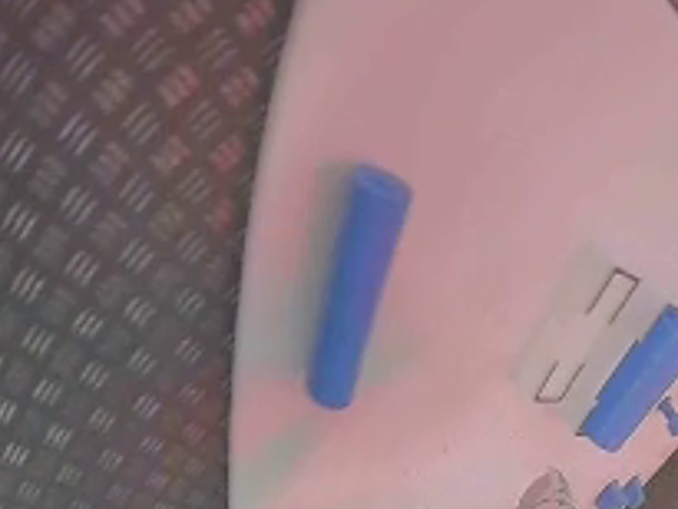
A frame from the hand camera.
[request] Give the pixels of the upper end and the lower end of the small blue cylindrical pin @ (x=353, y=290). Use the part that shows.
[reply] (x=388, y=173) and (x=326, y=407)
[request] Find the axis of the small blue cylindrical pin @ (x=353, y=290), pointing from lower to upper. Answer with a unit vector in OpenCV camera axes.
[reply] x=0.24, y=-0.87, z=-0.43
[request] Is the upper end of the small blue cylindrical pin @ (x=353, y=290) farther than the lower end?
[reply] no
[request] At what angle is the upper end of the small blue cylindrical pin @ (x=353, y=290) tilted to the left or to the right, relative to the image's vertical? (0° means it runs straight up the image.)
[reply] to the right by 15 degrees
